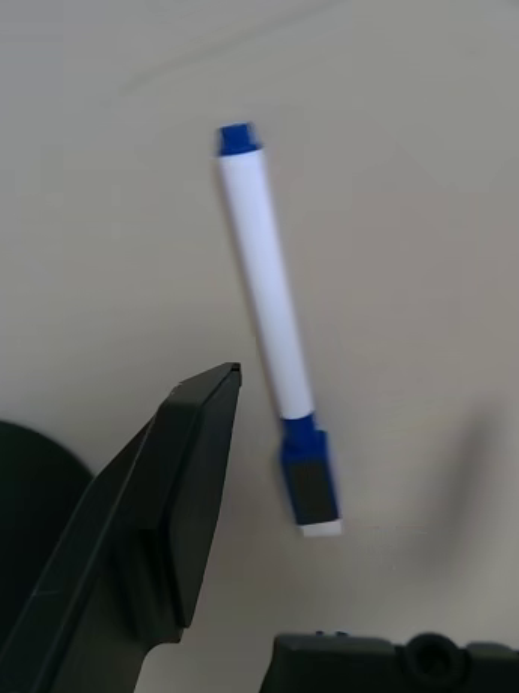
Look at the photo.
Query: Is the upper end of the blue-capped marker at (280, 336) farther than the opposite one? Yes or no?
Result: no
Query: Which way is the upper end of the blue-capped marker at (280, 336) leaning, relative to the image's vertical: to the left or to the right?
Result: to the left
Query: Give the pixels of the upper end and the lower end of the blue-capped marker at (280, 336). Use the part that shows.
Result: (235, 125) and (323, 537)
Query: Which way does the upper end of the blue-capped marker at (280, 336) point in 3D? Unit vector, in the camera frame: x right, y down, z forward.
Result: x=-0.21, y=-0.90, z=-0.38
